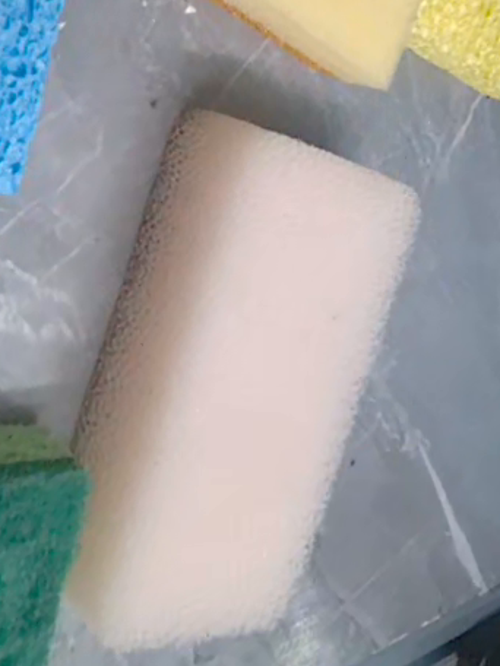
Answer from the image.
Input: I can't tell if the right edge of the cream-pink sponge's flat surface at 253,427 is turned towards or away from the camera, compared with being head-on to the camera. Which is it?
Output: Away.
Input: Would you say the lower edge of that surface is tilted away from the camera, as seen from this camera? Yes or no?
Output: Yes.
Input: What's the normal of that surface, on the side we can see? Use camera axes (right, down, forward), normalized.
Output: x=0.70, y=0.33, z=-0.63
